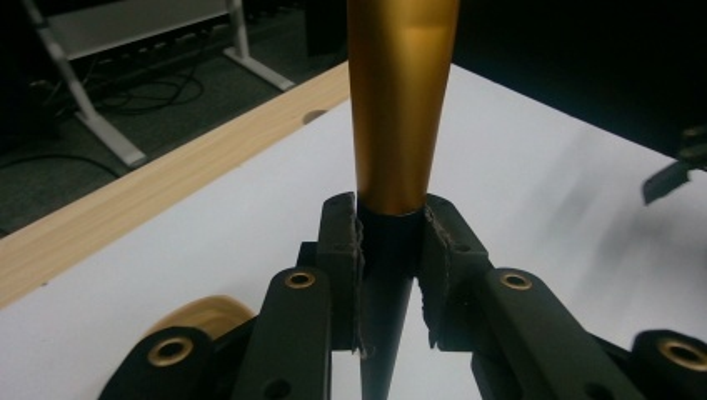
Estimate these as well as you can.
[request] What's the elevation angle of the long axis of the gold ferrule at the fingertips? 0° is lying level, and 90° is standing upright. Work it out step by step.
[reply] Ends: lower (389, 214); upper (403, 0)
Axis, upper to lower (right, down, forward): x=0.01, y=0.82, z=0.57
Up: x=0.08, y=-0.65, z=-0.75
Result: 75 degrees
